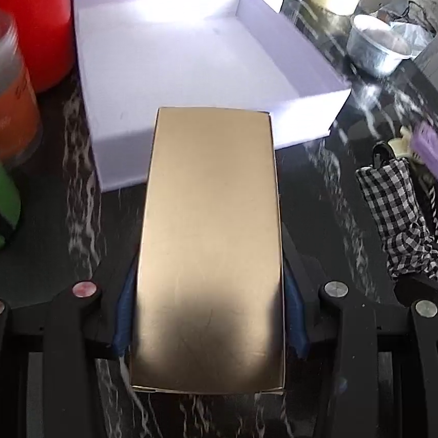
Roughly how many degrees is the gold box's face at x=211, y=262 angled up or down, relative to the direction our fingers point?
45 deg up

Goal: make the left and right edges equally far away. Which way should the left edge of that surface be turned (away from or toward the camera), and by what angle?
turn it 4 deg away from the camera

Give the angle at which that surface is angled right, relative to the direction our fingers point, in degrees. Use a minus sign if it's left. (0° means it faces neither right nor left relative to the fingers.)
3

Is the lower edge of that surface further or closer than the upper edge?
closer

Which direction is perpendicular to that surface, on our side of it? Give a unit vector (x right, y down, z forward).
x=0.09, y=-0.29, z=-0.95

